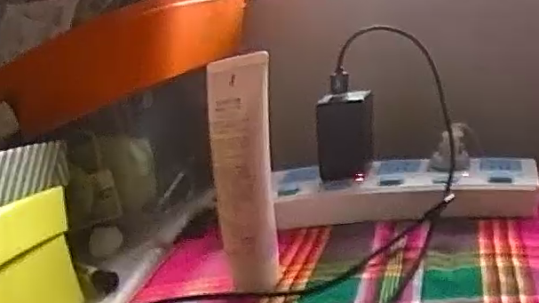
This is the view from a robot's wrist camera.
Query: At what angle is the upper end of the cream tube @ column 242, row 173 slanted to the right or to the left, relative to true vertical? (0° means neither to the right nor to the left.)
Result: right by 3°
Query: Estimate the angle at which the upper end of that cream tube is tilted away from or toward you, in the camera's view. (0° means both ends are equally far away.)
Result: toward by 12°
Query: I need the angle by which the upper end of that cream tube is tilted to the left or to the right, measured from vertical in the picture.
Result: left by 4°
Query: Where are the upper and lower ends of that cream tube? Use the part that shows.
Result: column 240, row 54 and column 257, row 292
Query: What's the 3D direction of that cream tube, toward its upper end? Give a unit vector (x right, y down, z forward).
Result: [-0.12, -0.98, -0.16]
